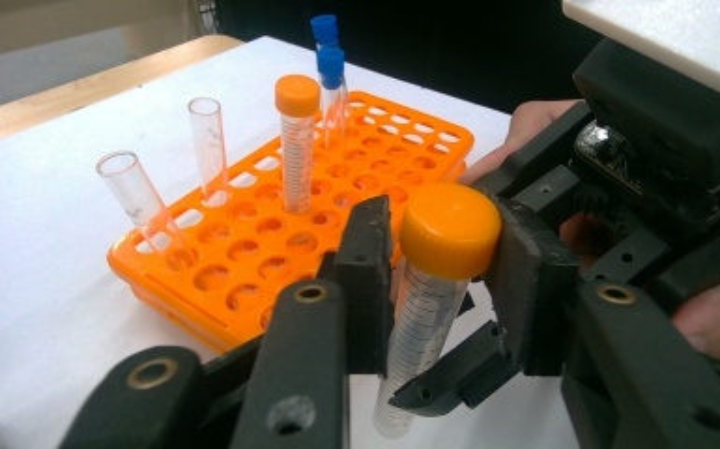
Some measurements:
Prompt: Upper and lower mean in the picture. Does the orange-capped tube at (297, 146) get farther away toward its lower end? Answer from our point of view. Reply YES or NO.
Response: YES

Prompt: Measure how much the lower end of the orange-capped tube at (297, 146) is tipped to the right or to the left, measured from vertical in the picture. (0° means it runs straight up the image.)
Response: 1 degree left

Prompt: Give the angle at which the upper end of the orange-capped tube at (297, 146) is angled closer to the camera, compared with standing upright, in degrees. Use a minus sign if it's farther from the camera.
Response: 7

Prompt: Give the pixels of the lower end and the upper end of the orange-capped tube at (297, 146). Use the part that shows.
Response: (295, 212) and (298, 76)

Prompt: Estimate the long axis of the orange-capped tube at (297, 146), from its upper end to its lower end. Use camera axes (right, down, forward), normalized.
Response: (-0.13, 0.64, 0.76)

